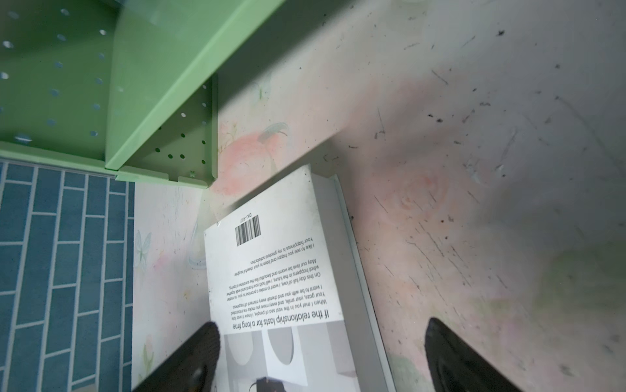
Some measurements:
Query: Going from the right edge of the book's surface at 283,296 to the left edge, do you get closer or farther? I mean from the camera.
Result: farther
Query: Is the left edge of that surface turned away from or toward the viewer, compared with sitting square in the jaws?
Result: away
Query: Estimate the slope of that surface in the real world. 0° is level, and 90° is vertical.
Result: 2 deg
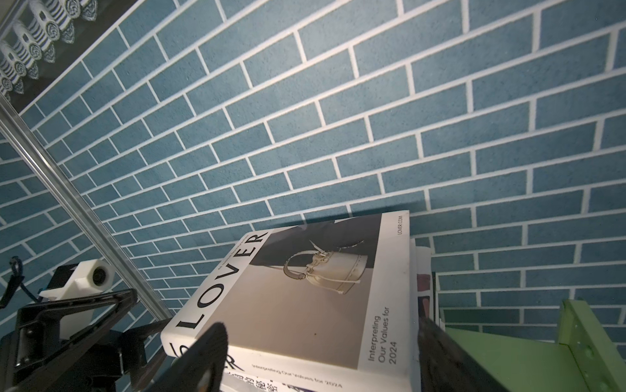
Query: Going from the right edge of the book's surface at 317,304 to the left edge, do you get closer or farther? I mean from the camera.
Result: farther
